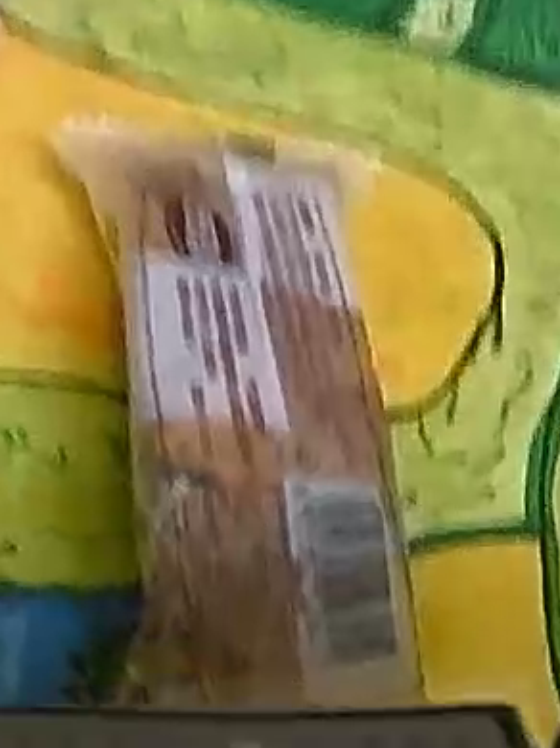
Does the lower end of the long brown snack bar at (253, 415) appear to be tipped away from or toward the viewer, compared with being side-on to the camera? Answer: toward
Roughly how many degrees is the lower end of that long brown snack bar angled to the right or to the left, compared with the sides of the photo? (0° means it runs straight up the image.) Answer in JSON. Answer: {"direction": "right", "degrees": 7}
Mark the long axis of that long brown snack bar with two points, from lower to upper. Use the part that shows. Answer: (293, 723) and (214, 105)
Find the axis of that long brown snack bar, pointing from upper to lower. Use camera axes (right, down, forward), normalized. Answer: [0.11, 0.74, -0.67]
